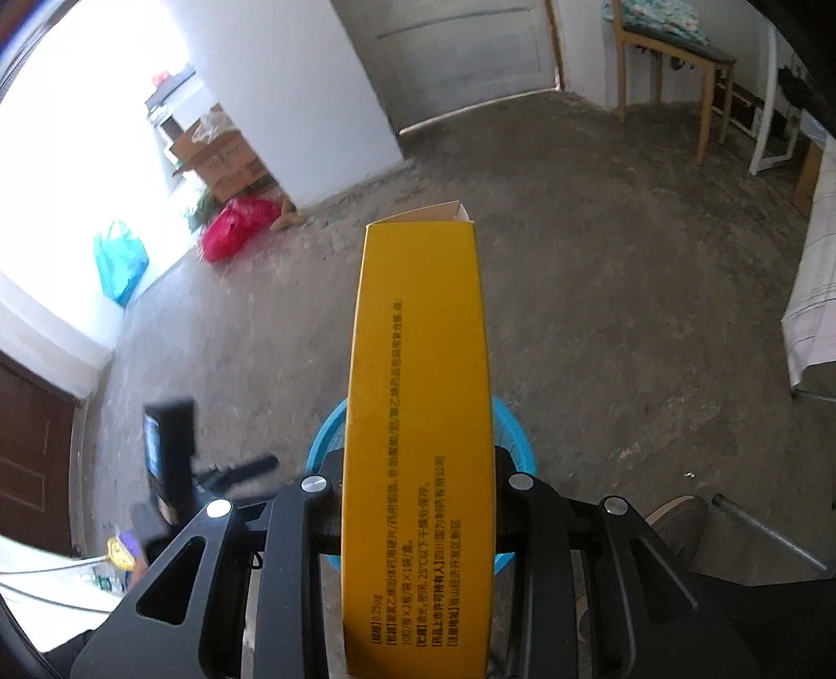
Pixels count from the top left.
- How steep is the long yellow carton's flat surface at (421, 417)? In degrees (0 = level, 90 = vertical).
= 15°.
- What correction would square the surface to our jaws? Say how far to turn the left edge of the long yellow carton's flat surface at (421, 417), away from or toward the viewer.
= Turn it 3° toward the viewer.
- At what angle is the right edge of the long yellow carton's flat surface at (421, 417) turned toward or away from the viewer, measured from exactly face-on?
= 1° toward the viewer.
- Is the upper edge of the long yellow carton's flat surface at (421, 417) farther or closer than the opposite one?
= Farther.
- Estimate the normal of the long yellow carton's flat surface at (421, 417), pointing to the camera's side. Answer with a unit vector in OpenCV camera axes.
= (-0.03, -0.42, -0.91)
